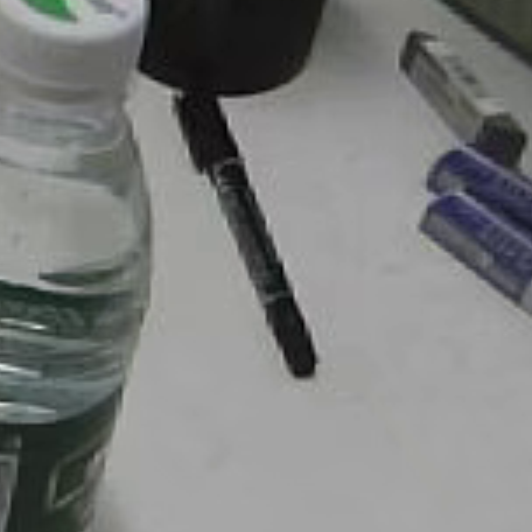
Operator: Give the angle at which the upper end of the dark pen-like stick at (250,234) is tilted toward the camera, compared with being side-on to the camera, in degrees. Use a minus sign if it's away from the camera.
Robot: -46
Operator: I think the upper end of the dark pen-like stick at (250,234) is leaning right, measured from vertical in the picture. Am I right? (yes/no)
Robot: No
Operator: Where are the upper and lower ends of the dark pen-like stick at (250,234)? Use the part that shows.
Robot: (192,90) and (309,376)
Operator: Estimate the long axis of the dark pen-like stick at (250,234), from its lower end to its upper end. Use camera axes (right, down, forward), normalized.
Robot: (-0.28, -0.67, 0.69)
